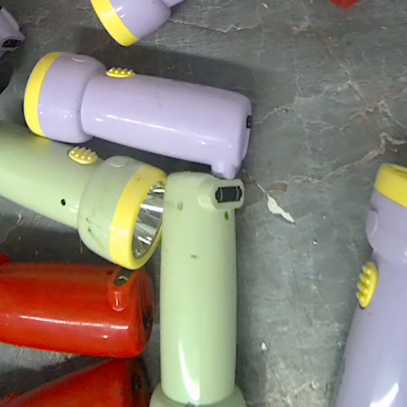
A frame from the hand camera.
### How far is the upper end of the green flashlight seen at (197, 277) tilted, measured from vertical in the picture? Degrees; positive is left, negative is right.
0

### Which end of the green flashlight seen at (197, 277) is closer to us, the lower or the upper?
The upper end.

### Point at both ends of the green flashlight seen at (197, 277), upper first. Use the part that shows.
(196, 171) and (197, 406)

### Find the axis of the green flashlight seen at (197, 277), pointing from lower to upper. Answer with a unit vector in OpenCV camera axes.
x=0.00, y=-0.99, z=-0.15

